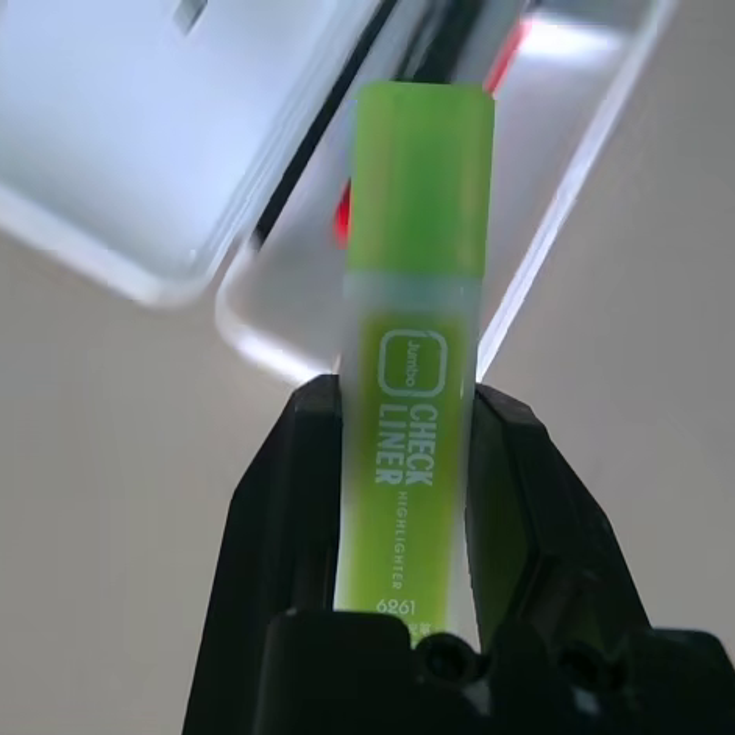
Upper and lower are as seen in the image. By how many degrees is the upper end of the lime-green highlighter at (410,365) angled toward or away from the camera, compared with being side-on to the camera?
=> Toward the camera by 7°
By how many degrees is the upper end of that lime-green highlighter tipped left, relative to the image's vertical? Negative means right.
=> -3
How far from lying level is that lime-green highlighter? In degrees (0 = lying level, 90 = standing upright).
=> 18°
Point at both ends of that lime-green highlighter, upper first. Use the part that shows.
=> (424,83) and (395,640)
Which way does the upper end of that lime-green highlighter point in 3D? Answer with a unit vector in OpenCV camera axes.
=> [0.04, -0.99, -0.11]
